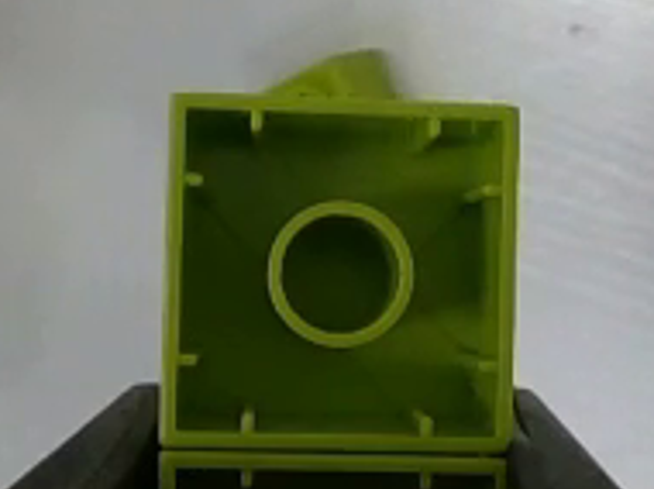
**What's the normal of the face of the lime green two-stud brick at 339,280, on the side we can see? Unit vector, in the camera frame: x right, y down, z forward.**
[0.02, -0.11, -0.99]

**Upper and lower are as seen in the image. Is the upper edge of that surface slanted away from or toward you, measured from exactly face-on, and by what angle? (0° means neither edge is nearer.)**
away by 5 deg

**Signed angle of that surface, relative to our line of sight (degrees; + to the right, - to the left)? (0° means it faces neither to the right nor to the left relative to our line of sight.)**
2

